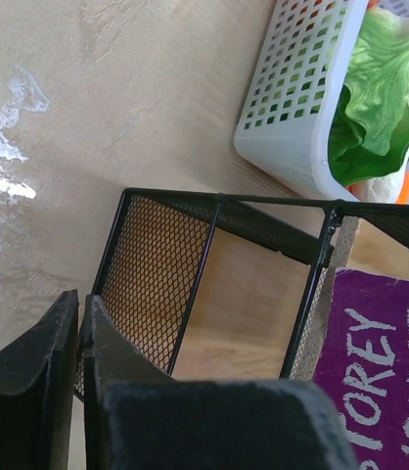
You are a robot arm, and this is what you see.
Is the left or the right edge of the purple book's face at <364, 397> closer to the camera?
The right edge
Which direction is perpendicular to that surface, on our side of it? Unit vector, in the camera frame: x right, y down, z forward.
(-0.59, -0.18, -0.78)
